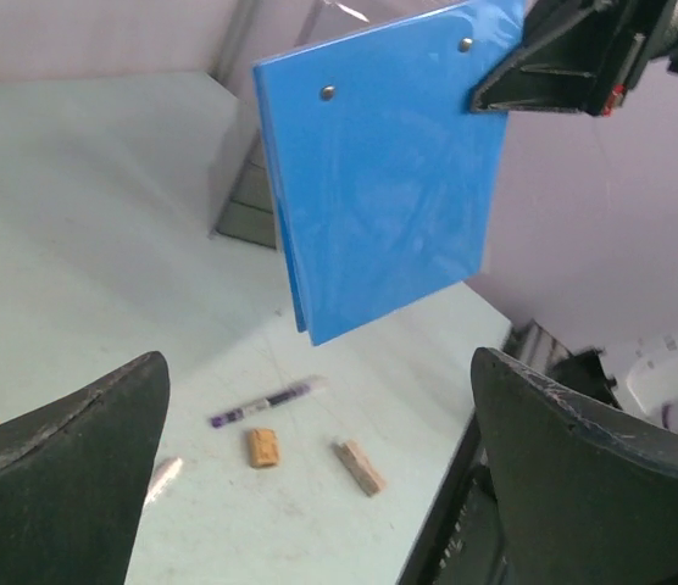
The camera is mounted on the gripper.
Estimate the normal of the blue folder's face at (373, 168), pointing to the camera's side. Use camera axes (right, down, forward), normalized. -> [0.41, 0.61, -0.68]
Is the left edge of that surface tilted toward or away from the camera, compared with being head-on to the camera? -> Toward the camera
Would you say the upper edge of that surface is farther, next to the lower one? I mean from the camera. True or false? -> False
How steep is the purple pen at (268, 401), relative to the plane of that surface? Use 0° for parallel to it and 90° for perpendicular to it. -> 21 deg
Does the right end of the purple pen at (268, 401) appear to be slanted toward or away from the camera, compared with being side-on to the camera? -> Away from the camera
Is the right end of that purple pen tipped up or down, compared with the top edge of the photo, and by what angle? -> 22 deg up
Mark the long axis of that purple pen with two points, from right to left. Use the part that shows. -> (323, 379) and (211, 425)
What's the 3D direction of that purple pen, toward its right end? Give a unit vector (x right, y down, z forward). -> [0.63, -0.14, 0.77]
